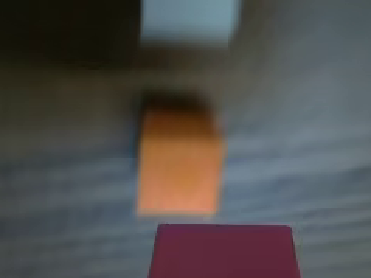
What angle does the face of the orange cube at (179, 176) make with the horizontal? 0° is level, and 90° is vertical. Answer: 7°
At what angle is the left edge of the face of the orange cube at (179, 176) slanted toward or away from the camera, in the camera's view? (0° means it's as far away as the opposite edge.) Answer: toward the camera by 1°
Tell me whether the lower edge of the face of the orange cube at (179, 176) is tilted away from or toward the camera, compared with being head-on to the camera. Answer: away from the camera
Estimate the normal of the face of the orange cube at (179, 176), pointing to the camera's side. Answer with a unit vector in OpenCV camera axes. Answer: [0.03, 0.23, -0.97]
